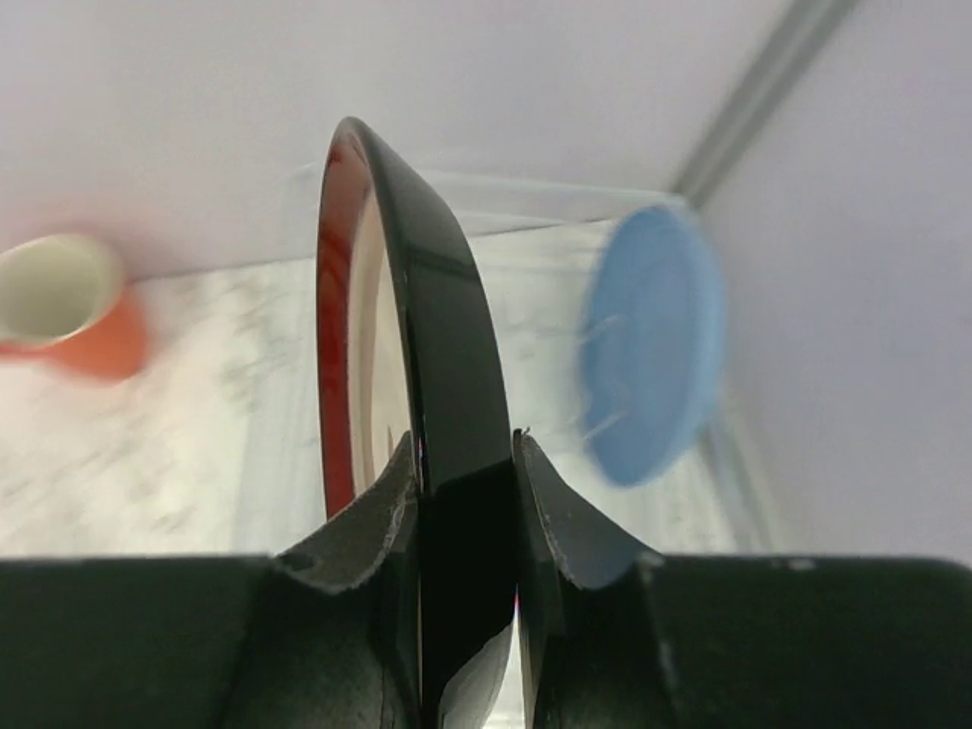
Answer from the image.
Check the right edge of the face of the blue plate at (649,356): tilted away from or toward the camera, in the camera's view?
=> Toward
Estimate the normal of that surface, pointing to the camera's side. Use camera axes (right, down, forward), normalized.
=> x=-0.98, y=-0.06, z=-0.21
